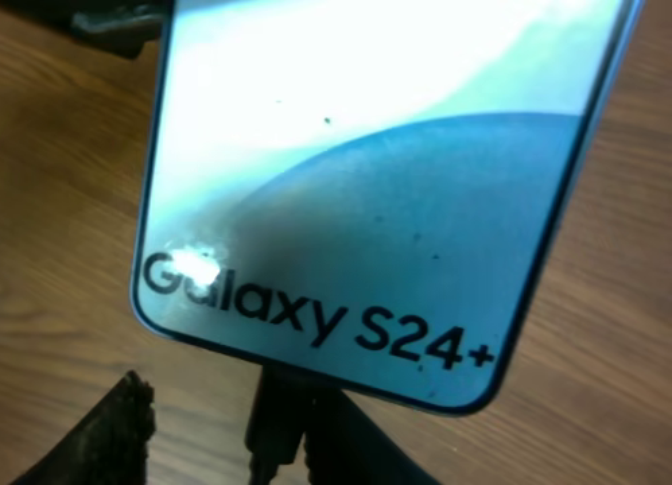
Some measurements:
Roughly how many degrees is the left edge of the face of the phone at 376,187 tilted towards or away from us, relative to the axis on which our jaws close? Away from us by 12 degrees.
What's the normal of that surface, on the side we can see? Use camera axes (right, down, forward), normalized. x=0.01, y=0.10, z=-0.99
